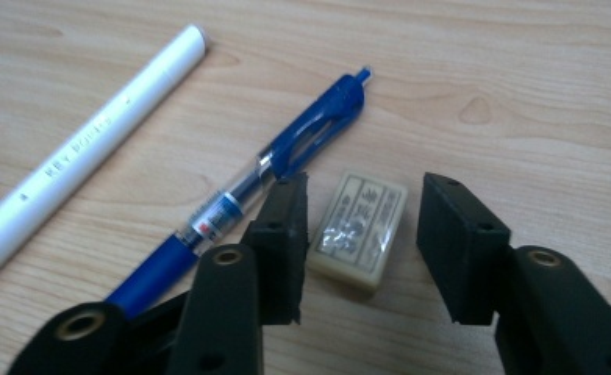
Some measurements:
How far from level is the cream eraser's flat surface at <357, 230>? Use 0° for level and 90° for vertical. 3°
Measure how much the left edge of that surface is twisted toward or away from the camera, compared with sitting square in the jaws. away by 1°
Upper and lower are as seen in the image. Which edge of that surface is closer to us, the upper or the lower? lower
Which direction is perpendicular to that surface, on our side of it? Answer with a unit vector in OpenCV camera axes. [-0.07, -0.50, -0.86]
